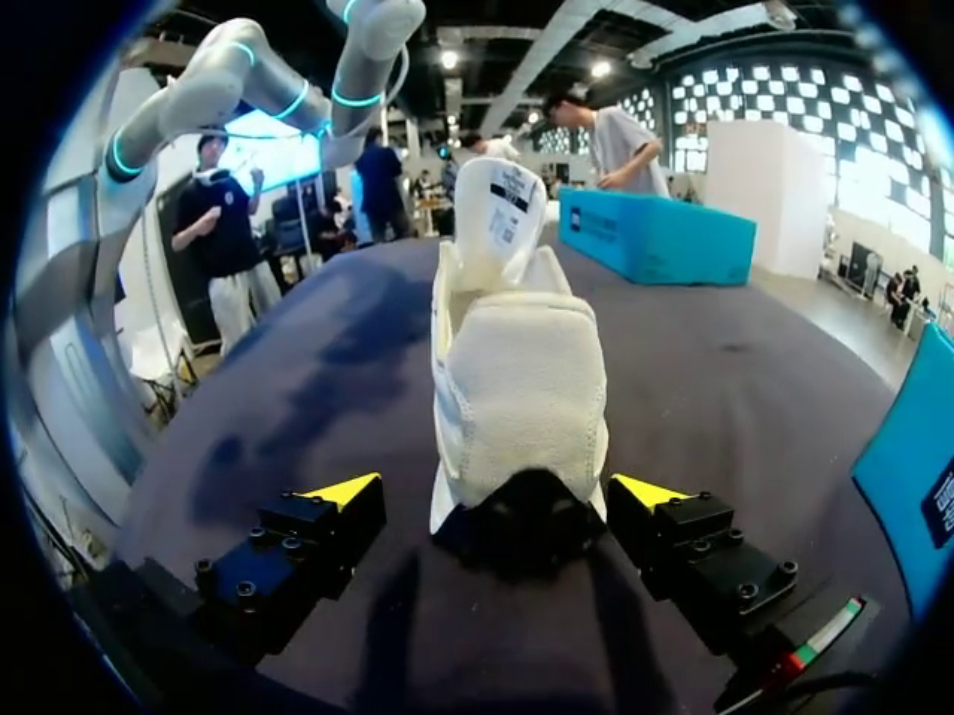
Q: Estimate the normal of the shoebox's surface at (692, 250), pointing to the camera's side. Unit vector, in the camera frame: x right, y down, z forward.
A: [0.12, 0.52, -0.85]
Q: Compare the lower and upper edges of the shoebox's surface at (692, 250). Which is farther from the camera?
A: Lower.
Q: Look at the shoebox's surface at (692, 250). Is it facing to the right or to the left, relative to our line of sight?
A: Right.
